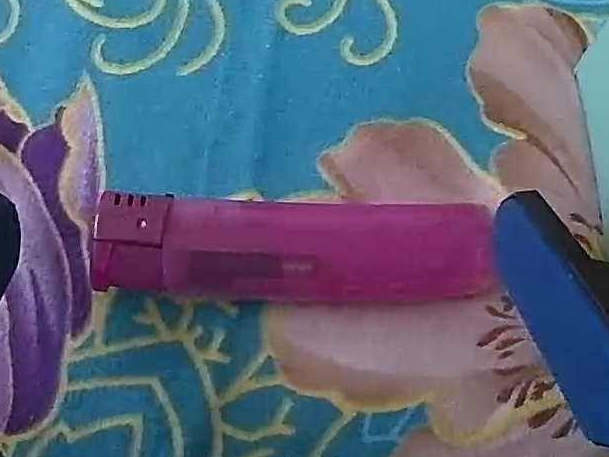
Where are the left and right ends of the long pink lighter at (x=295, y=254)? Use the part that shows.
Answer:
(x=92, y=238) and (x=498, y=252)
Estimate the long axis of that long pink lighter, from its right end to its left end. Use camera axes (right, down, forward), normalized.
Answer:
(-1.00, -0.04, -0.07)
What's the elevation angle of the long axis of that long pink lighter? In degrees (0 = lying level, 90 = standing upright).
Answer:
3 deg
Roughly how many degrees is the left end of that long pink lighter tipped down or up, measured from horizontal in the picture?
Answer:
2 deg up
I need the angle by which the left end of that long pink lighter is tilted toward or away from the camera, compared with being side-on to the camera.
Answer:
4 deg toward
